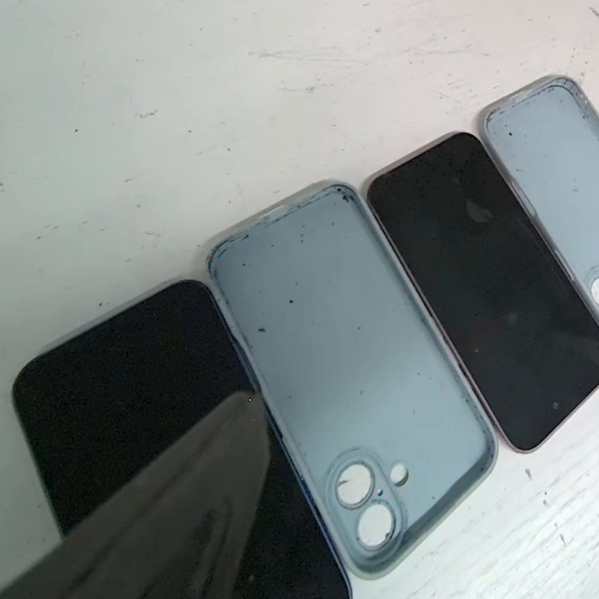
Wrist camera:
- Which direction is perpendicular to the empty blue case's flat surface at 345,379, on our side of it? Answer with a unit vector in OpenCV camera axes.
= [-0.04, -0.15, -0.99]
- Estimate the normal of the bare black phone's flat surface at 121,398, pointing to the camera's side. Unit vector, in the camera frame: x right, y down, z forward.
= [-0.04, -0.15, -0.99]
